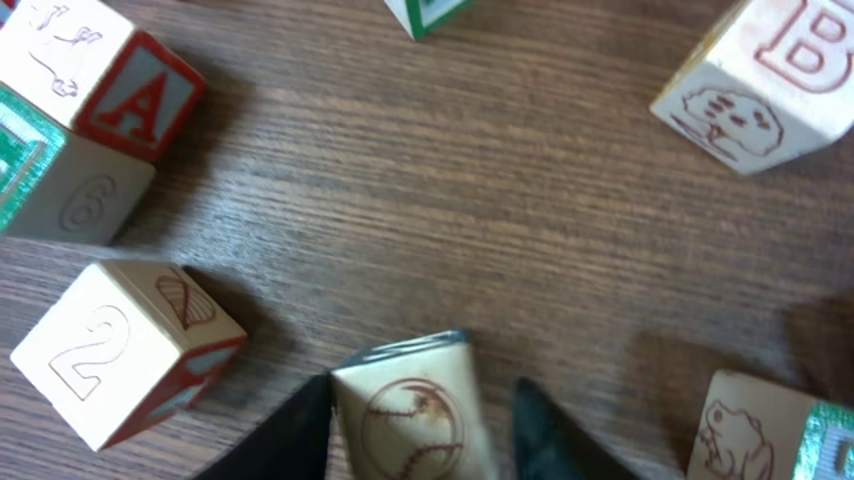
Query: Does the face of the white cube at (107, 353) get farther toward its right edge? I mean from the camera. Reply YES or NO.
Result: NO
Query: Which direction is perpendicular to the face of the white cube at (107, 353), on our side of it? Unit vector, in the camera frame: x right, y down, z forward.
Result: (-0.11, -0.09, -0.99)
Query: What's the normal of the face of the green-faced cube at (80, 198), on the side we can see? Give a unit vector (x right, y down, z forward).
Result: (0.82, 0.55, -0.17)
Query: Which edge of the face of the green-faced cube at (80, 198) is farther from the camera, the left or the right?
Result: right
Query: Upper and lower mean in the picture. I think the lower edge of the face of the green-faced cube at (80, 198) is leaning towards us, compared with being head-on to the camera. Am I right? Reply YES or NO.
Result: NO
